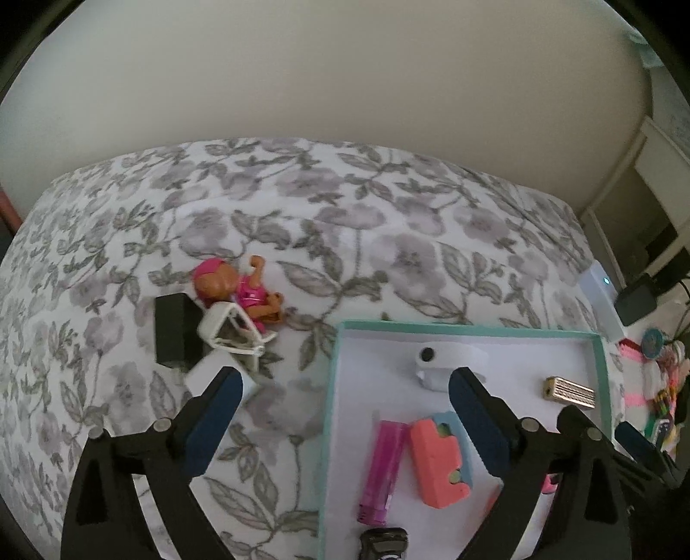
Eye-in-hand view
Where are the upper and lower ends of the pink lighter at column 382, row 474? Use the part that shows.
column 394, row 421 and column 368, row 525
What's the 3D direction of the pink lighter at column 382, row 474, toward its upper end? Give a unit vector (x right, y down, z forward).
[0.23, -0.82, 0.52]
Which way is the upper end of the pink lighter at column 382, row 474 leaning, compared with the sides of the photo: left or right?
right
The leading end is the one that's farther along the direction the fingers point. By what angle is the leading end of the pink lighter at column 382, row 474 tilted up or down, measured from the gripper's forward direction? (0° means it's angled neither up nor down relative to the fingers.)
46 deg up
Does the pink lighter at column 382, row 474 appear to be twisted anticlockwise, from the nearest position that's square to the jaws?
nope
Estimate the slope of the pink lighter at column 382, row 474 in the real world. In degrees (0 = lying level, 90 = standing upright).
1 deg
